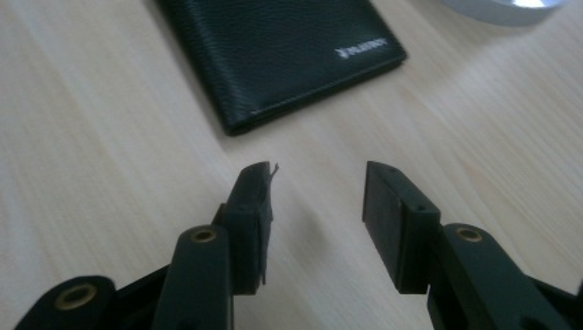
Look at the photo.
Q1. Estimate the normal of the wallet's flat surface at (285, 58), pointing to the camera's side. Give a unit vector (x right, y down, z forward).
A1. x=0.23, y=-0.29, z=-0.93

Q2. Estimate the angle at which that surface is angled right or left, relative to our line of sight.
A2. 15° right

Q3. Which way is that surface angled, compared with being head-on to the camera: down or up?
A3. up

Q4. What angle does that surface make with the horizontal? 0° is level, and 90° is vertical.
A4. 1°

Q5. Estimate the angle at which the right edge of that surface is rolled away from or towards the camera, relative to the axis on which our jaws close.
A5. 13° away from the camera

